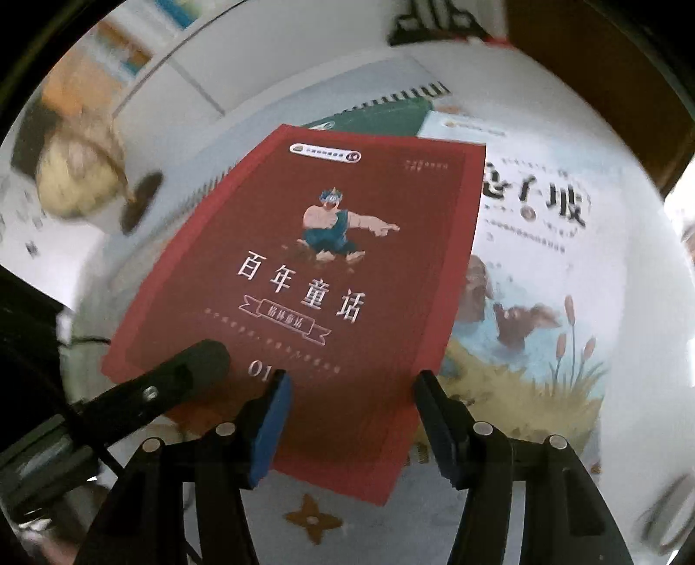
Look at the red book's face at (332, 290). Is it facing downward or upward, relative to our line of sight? up
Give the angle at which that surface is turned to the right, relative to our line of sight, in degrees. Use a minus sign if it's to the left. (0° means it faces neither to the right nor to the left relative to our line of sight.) -9
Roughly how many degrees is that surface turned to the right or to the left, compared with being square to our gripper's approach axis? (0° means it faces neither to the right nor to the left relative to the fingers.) 6 deg left
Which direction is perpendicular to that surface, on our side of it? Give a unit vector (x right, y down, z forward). (-0.09, -0.35, -0.93)
